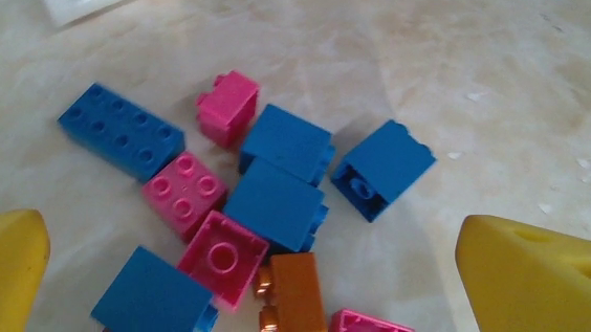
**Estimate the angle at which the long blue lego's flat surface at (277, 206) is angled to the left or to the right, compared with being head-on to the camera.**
7° to the right

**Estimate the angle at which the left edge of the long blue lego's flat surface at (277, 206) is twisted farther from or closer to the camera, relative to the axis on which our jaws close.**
3° closer to the camera

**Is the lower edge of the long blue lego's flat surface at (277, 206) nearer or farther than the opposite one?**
nearer

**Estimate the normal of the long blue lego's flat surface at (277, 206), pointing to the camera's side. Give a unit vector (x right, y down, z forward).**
[0.15, -0.41, -0.90]

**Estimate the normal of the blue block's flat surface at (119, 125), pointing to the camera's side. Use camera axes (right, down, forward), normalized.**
[0.14, -0.40, -0.91]

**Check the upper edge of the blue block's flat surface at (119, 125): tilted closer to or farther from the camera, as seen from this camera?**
farther from the camera

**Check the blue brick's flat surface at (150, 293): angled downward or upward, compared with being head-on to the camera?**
upward

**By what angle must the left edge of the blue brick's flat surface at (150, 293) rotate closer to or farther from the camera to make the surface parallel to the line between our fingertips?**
turn it 4° farther from the camera

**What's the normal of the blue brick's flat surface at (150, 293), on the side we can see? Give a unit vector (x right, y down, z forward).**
[0.16, -0.41, -0.90]

